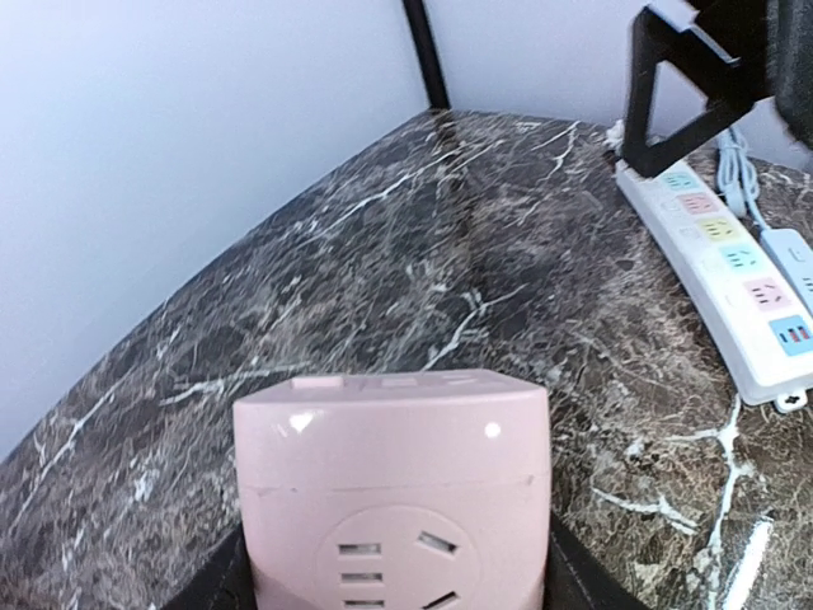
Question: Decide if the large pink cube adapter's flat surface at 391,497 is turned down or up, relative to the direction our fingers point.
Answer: Up.

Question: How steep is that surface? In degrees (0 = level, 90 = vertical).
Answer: 44°.

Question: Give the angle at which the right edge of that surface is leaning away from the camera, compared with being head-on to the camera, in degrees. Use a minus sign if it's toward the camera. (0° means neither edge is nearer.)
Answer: -2

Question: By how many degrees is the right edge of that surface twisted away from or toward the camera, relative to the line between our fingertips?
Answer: 0°.

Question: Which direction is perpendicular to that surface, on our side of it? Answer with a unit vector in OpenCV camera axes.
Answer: x=0.00, y=-0.08, z=-1.00

